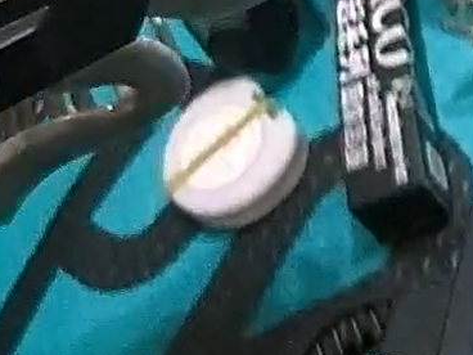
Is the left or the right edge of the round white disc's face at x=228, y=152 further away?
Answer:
the left edge
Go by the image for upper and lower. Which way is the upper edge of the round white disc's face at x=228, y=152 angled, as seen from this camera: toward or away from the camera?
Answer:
away from the camera
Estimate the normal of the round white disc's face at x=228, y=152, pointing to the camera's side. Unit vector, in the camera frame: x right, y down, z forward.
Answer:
(-0.51, -0.46, -0.72)
